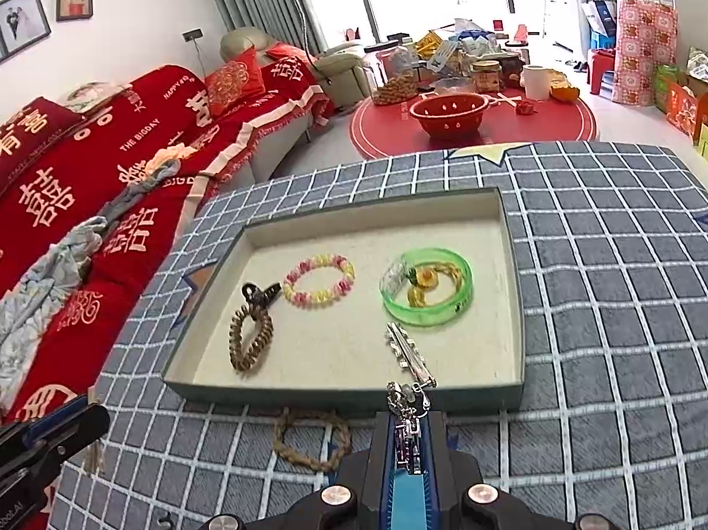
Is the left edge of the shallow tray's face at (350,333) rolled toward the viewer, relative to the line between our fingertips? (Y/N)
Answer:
N
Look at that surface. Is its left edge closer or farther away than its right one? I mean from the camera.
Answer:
Farther away.
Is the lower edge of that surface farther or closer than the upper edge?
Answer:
Closer.
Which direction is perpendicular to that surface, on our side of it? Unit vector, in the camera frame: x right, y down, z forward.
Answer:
(-0.31, -0.72, -0.62)
